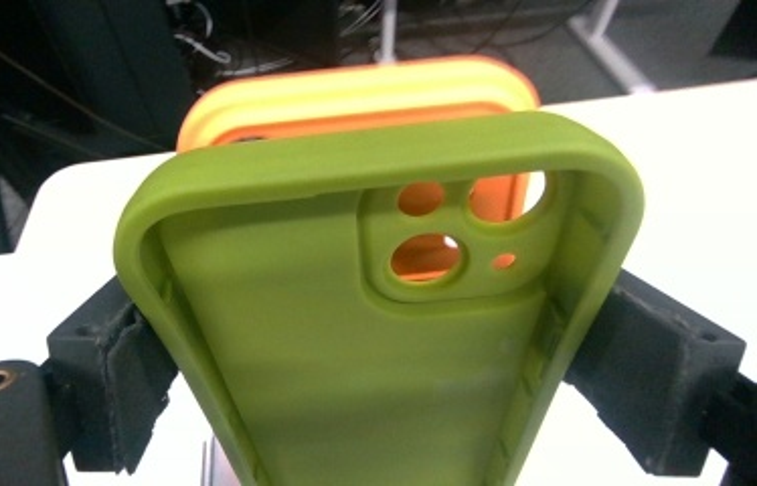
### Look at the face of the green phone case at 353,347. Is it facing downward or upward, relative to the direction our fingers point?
downward

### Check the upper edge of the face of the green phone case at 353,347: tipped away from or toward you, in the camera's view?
toward me

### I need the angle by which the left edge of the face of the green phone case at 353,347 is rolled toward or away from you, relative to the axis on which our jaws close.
toward me by 3°

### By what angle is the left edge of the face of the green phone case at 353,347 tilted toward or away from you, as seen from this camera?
toward me by 8°

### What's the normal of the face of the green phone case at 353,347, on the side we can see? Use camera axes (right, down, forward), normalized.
x=0.14, y=0.59, z=-0.80

